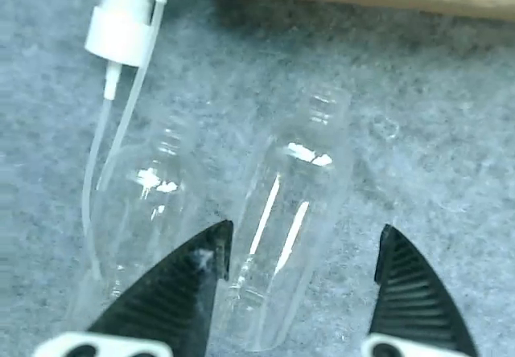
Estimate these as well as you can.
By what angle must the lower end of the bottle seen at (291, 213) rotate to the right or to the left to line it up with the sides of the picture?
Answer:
turn it 19° right
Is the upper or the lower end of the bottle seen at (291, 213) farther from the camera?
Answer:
lower
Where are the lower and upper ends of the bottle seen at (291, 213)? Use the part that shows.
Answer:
(243, 349) and (335, 88)
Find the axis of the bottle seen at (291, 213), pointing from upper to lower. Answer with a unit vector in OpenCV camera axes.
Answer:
(-0.28, 0.90, 0.32)
